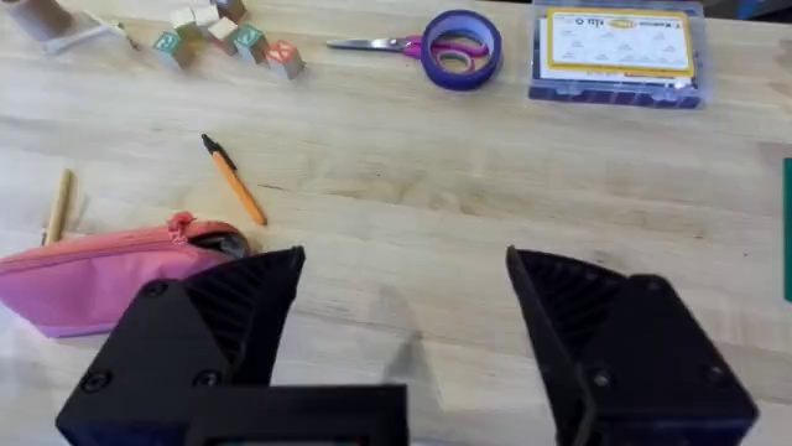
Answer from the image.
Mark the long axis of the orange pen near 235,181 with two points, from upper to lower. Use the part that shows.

204,133 and 263,225

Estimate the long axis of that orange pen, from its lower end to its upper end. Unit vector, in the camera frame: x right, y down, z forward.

x=-0.58, y=-0.74, z=0.35

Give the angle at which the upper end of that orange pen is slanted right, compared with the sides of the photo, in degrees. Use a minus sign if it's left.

-33

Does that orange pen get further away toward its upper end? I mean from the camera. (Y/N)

Y

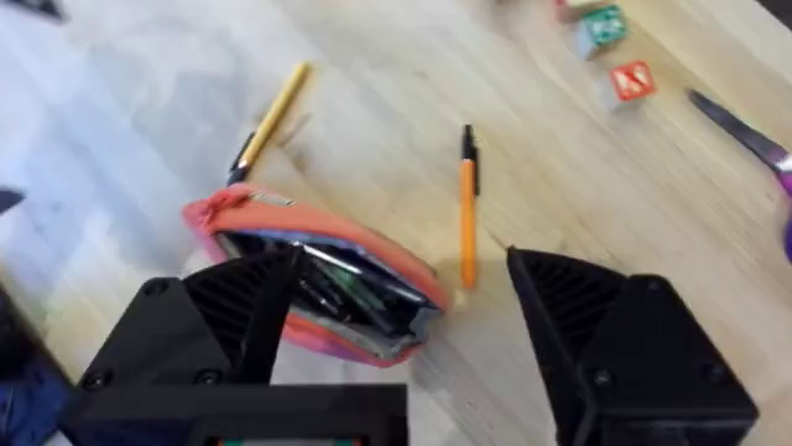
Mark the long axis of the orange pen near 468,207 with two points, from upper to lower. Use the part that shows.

469,125 and 468,288

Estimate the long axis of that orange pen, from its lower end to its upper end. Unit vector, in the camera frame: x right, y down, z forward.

x=0.02, y=-1.00, z=0.07

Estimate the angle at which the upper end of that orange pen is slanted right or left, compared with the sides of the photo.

0 deg

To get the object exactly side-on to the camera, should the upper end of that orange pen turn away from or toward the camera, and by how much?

turn it toward the camera by 6 deg

